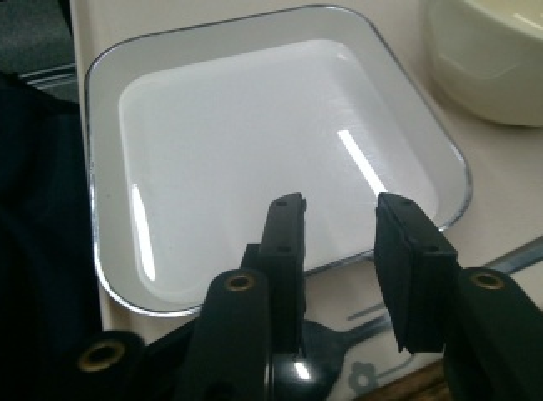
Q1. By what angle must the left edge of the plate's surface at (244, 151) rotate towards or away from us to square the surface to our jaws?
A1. Turn it 1 deg away from us.

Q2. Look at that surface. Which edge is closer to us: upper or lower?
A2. Lower.

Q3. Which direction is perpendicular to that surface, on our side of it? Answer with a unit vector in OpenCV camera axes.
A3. [-0.06, -0.49, -0.87]

